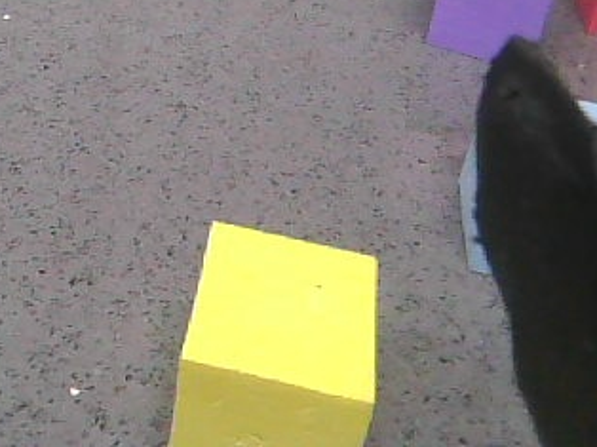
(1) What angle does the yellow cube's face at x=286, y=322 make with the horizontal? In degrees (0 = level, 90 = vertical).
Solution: 1 degree
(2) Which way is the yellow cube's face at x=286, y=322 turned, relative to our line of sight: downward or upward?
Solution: upward
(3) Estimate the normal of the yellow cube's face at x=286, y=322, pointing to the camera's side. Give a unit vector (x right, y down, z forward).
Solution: (0.17, -0.72, -0.68)
